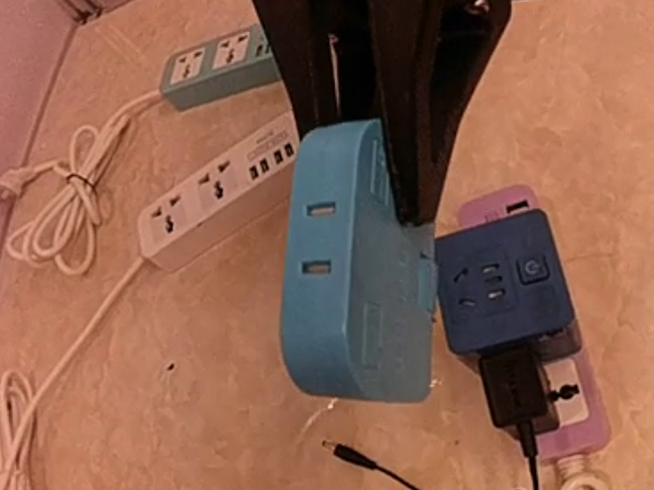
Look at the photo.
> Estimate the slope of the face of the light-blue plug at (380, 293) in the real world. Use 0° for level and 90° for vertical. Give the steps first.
Normal (right, down, forward): (0.86, -0.07, -0.51)
Up: (-0.46, -0.40, -0.79)
Result: 88°
